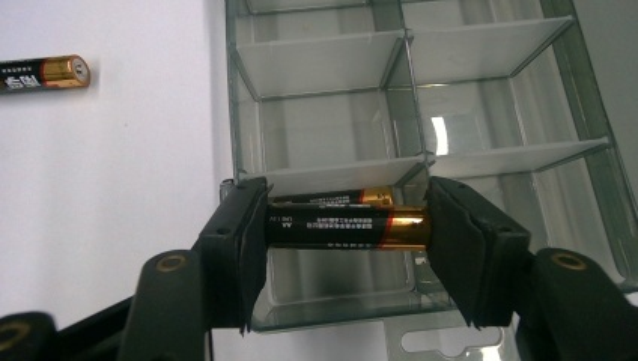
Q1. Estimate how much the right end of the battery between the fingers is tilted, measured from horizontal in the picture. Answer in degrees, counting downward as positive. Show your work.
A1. Ends: right (429, 228); left (265, 227)
Result: 0

